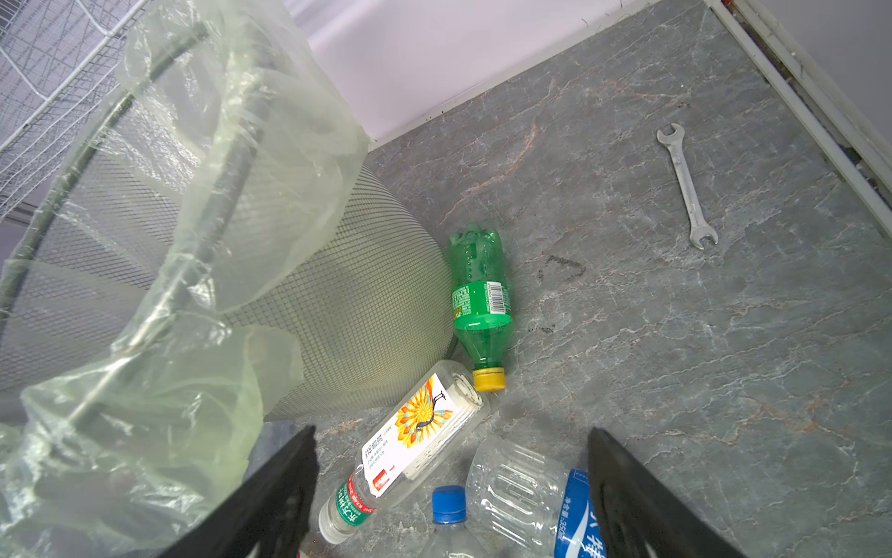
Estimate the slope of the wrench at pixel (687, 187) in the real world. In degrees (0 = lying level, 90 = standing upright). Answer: 1°
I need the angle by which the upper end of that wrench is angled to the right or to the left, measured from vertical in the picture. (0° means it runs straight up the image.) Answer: 17° to the left
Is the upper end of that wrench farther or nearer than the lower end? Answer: farther
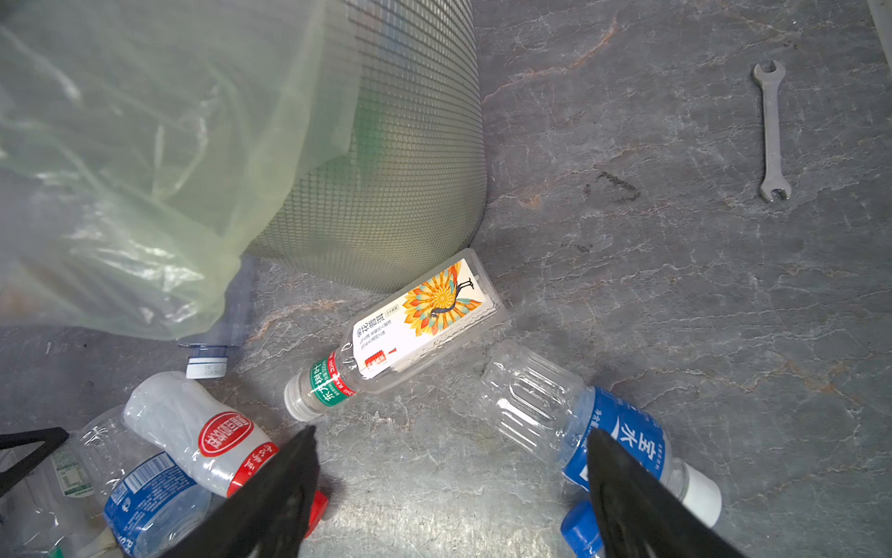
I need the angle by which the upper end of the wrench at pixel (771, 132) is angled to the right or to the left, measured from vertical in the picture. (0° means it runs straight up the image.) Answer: 2° to the left
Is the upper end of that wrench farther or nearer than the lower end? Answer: farther
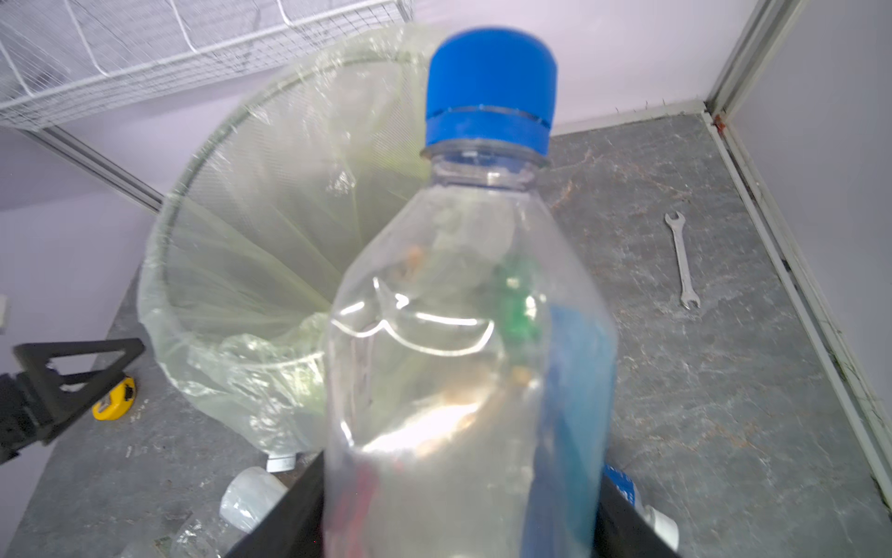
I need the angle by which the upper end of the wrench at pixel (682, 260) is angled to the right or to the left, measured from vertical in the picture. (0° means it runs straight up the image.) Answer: 10° to the left
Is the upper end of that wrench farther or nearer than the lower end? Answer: farther
